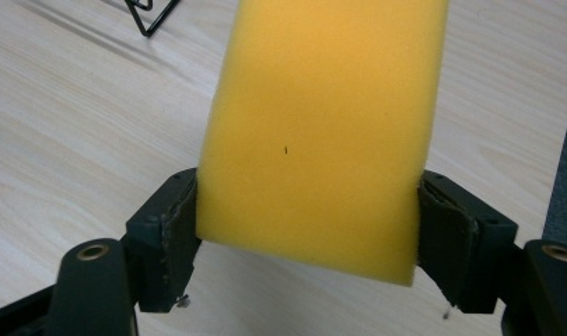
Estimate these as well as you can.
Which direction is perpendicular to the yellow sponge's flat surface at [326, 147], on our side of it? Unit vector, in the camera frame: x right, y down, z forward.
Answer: (-0.03, -0.09, -1.00)
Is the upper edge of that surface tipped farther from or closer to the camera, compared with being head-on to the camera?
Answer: farther
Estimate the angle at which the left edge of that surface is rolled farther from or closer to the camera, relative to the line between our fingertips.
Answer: farther by 3 deg
